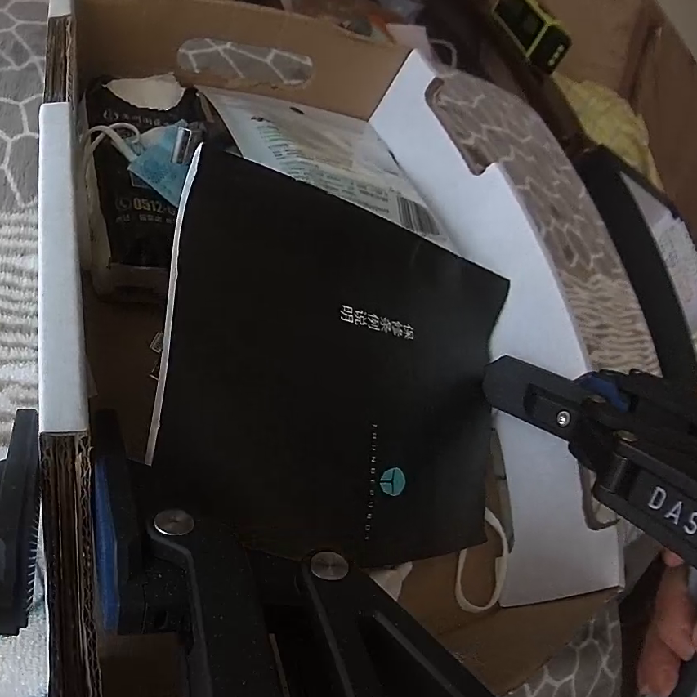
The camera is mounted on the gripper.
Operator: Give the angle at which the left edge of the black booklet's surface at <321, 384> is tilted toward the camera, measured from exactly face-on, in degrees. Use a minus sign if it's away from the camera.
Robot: 37
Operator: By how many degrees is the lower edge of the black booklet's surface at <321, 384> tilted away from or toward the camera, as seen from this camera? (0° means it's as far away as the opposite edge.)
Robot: Toward by 8 deg
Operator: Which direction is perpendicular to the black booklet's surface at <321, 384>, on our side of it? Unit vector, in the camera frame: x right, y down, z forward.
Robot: (0.64, -0.18, -0.75)
